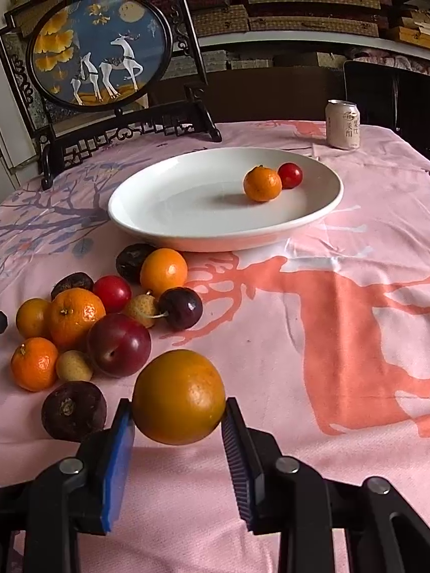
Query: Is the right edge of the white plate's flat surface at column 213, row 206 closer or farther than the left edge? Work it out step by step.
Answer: Normal (right, down, forward): x=-0.12, y=-0.74, z=-0.67
Result: closer
